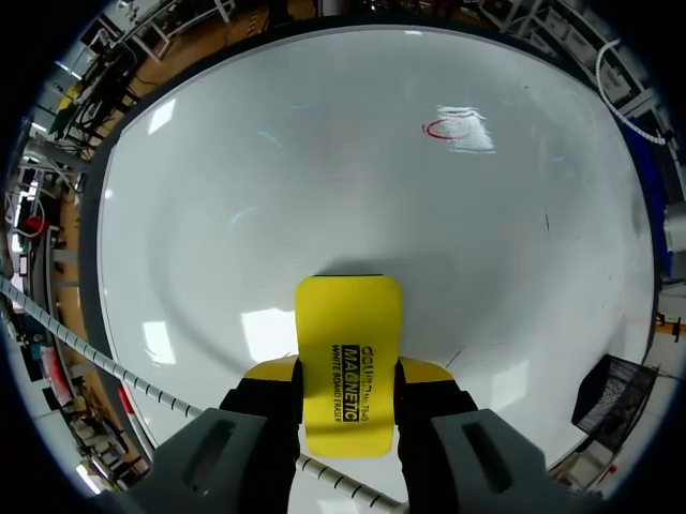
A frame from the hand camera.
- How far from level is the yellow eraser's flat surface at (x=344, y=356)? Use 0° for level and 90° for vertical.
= 3°
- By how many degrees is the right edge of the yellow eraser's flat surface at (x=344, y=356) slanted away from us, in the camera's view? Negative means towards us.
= -1
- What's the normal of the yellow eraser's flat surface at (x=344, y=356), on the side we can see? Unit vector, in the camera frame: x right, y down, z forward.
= x=-0.02, y=-0.10, z=-0.99
